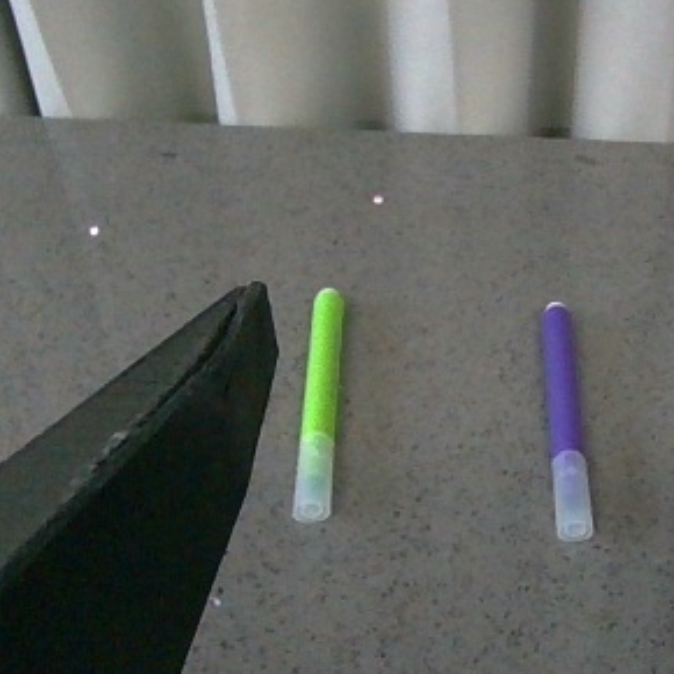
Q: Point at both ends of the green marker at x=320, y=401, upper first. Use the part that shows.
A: x=328, y=289 and x=311, y=521
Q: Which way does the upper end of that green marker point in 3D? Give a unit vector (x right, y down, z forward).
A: (0.03, -0.69, 0.72)
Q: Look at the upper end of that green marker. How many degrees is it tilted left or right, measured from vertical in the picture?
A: right by 4 deg
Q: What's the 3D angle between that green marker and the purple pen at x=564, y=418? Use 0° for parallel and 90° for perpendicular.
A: 5 deg
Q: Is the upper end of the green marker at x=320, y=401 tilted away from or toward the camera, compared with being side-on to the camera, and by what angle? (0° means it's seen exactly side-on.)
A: away by 43 deg
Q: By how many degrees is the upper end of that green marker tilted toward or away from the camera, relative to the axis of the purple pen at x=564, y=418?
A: away by 1 deg
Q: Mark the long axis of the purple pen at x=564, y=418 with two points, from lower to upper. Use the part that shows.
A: x=575, y=541 and x=555, y=303
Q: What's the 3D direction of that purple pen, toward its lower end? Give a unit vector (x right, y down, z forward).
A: (-0.12, 0.70, -0.71)
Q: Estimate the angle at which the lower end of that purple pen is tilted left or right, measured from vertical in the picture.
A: right by 5 deg
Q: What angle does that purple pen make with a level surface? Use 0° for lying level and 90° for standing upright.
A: 1 deg
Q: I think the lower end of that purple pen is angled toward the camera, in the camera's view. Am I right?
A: yep
